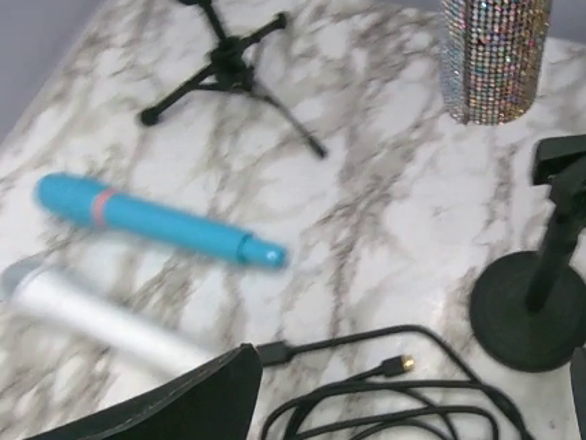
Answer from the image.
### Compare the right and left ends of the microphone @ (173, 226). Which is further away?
the left end

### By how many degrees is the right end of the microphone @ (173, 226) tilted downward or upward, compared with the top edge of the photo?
downward by 17°

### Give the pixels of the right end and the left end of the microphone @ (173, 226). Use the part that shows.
(285, 259) and (37, 185)

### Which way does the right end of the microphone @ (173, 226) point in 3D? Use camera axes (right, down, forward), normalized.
[0.91, 0.26, -0.33]

